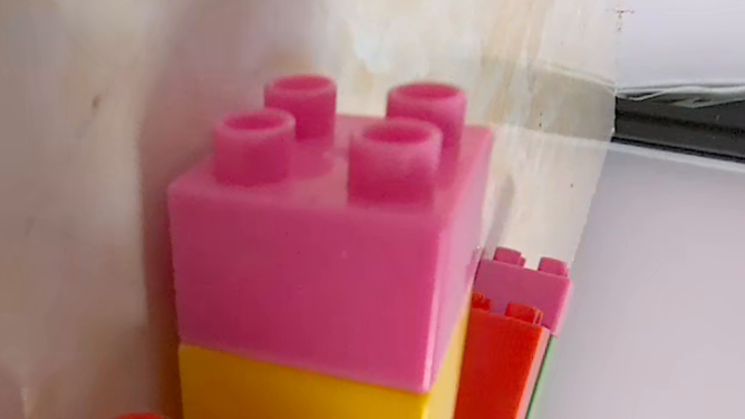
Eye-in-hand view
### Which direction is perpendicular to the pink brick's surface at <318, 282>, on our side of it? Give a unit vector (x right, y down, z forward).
[-0.23, 0.30, -0.92]

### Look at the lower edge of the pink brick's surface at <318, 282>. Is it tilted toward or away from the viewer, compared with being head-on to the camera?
Away

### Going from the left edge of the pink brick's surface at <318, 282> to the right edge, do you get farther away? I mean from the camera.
No

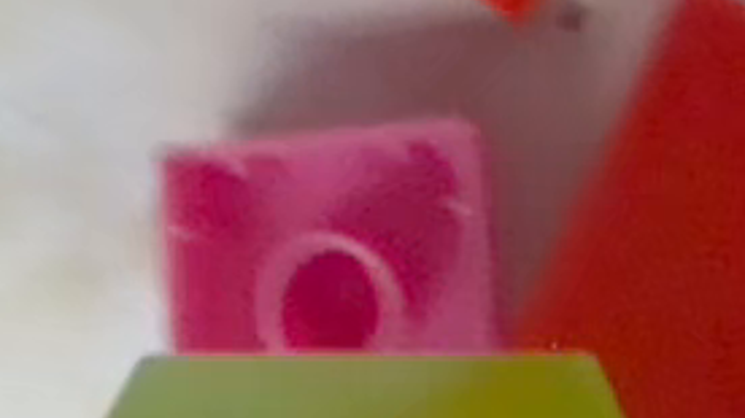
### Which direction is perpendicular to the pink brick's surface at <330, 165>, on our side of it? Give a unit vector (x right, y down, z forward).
[-0.08, 0.10, -0.99]

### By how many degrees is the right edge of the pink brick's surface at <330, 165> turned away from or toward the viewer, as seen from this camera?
6° toward

